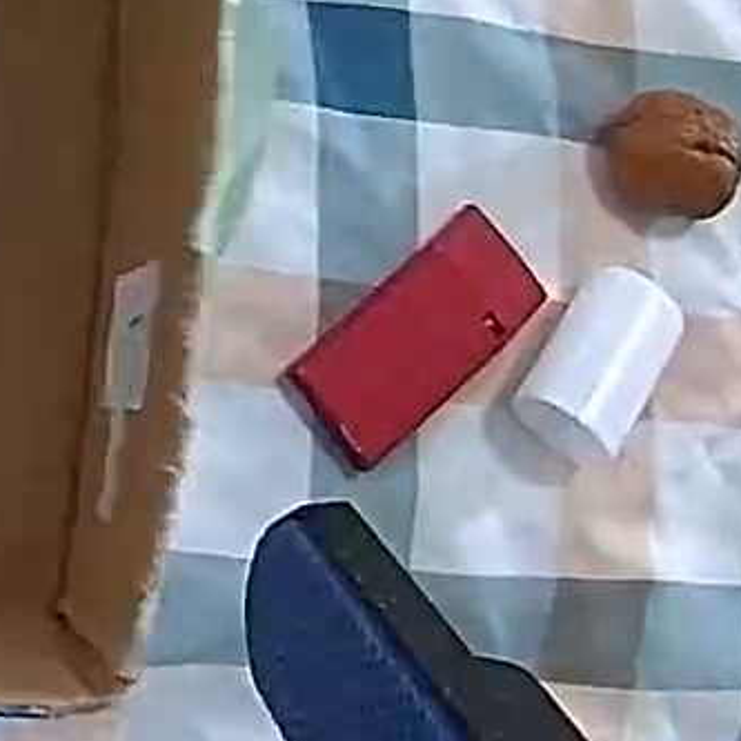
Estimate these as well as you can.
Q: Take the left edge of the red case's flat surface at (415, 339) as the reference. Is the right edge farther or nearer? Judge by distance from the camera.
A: Farther.
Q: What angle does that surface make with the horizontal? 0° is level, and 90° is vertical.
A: 1°.
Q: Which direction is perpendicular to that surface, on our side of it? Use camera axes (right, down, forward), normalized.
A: [0.32, -0.05, -0.94]
